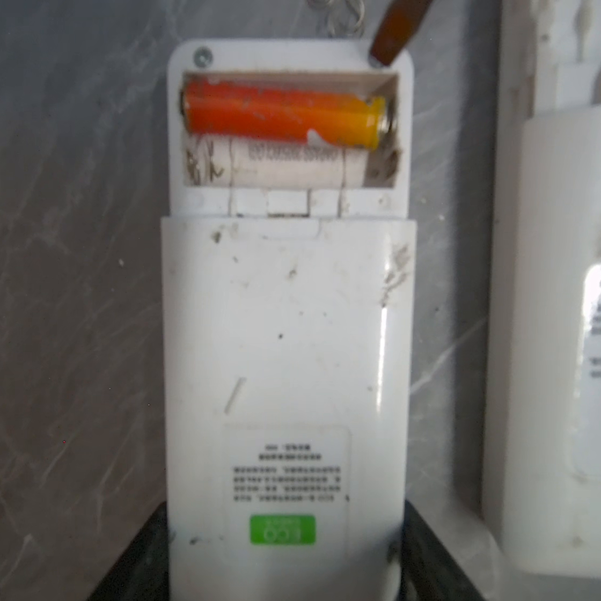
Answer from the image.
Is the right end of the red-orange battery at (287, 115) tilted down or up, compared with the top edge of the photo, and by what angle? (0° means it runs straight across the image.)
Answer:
down by 7°
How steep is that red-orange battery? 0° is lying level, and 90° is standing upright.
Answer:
6°
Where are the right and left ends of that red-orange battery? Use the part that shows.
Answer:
(391, 127) and (181, 103)
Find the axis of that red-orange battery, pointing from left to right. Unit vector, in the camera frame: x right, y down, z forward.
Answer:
x=0.99, y=0.12, z=0.00
